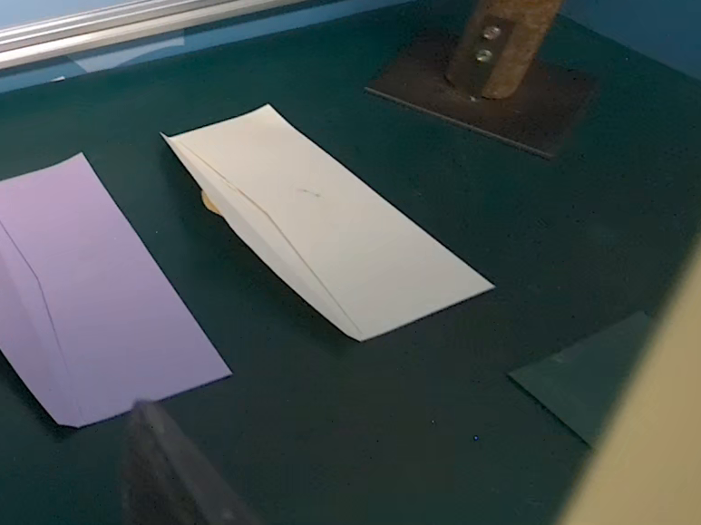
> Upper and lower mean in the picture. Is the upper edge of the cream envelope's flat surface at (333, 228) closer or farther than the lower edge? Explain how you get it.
Normal (right, down, forward): [0.29, -0.65, -0.71]
Result: farther
